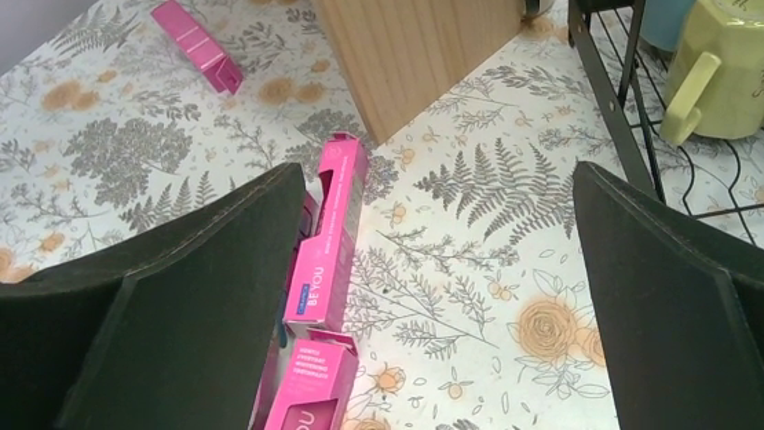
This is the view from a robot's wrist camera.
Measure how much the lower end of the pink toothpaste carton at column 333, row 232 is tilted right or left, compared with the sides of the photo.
11° left.

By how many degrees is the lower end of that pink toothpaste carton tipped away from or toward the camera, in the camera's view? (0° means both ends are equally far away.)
25° toward.

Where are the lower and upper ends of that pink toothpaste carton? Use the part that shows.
column 312, row 338 and column 352, row 135

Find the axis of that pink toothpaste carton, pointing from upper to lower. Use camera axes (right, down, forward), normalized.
x=-0.12, y=0.89, z=-0.44

